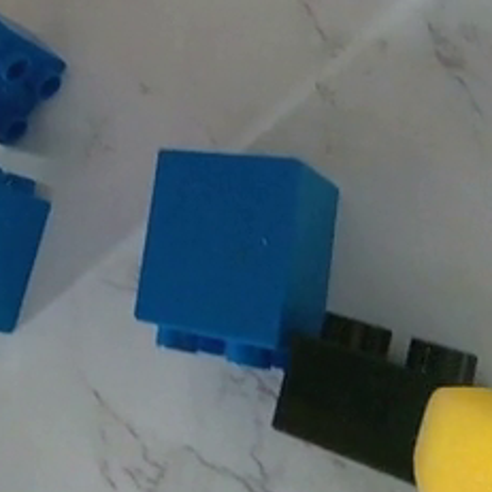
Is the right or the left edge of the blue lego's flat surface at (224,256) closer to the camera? right
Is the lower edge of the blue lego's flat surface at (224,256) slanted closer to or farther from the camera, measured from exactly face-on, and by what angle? closer by 8°
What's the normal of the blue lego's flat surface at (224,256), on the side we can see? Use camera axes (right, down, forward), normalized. (-0.32, -0.14, -0.94)
